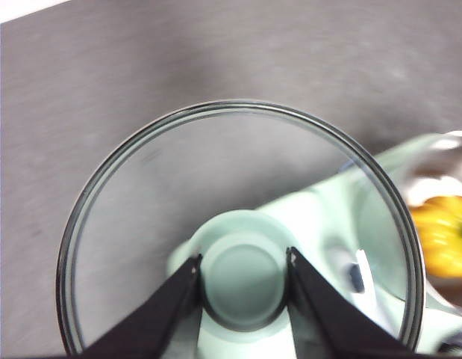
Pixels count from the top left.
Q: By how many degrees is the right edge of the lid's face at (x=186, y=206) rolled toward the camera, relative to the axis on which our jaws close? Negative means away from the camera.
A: -3
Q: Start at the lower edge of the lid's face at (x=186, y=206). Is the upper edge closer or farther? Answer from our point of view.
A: Farther
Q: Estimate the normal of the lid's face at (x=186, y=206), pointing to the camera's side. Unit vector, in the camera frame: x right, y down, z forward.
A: x=0.01, y=-0.23, z=-0.97
